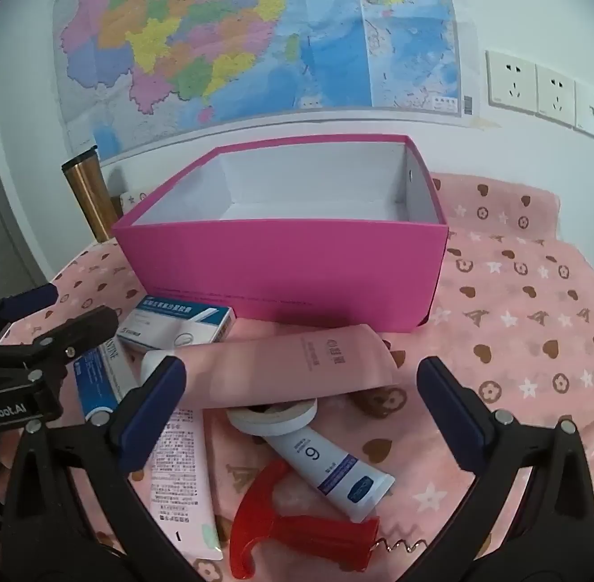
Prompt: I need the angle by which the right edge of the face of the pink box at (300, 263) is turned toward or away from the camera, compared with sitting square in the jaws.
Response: toward the camera by 14°

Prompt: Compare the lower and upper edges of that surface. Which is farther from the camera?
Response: the lower edge

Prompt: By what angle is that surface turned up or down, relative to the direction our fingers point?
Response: down by 29°

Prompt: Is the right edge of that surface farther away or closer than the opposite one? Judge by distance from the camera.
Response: closer

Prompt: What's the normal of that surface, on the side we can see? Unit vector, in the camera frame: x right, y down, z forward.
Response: (-0.25, 0.69, -0.68)

